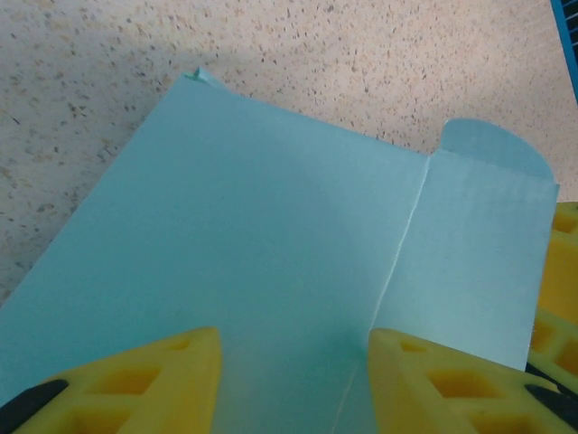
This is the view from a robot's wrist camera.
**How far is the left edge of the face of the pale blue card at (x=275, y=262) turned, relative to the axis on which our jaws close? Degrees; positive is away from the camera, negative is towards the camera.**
2

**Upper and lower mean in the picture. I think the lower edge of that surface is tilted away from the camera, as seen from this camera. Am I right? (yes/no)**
no

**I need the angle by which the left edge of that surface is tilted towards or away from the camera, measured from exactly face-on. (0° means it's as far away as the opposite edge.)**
5 degrees away

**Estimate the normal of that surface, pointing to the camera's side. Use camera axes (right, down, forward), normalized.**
[-0.04, -0.40, -0.92]

